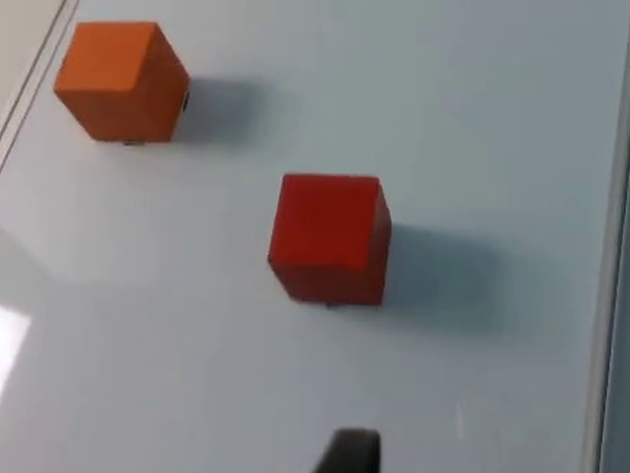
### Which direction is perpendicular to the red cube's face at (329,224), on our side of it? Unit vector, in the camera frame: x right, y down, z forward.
x=-0.22, y=-0.45, z=-0.87

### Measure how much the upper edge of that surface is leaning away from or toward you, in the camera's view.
28° away from me.

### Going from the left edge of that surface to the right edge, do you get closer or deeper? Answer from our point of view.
Closer.

